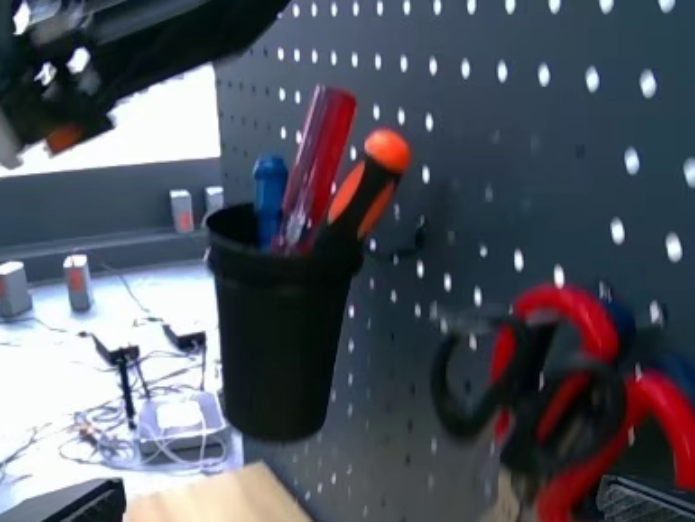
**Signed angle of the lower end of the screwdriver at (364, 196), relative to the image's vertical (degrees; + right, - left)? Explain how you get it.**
Ends: lower (329, 254); upper (400, 135)
Result: -31

